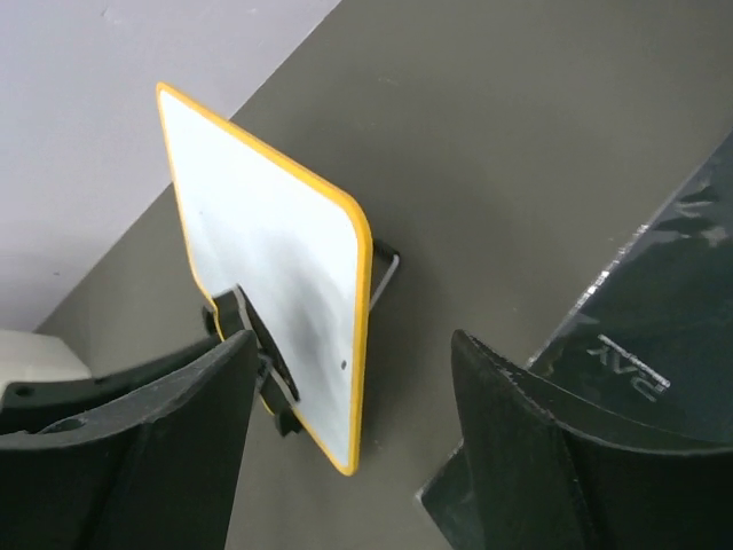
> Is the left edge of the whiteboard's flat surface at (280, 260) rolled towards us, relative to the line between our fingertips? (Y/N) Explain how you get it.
Normal (right, down, forward): (-0.79, 0.32, -0.52)
Line between the fingertips: (1.00, 0.01, 0.01)
Result: N
